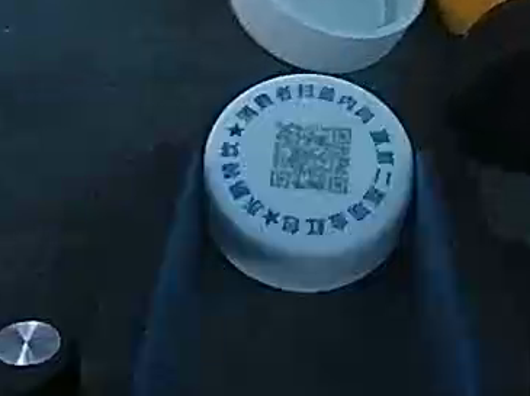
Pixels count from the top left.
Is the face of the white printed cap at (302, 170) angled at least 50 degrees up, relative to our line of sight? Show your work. Normal (right, down, forward): x=0.00, y=-0.43, z=-0.90
Result: no
